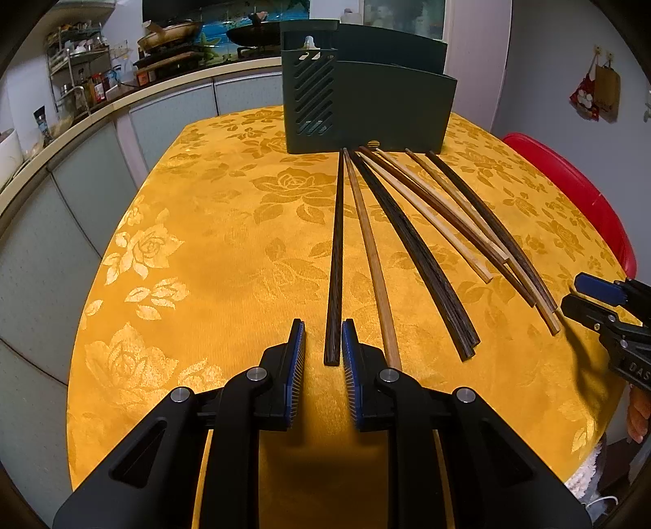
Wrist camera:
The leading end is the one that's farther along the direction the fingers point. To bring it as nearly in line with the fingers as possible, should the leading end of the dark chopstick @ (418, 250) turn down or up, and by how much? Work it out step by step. Ends: upper (350, 152); lower (473, 356)
Axis, lower to upper (right, down, forward): [-0.21, -0.73, 0.65]
Fingers: [-0.02, -0.25, 0.97]
Result: Turn it 34° down.
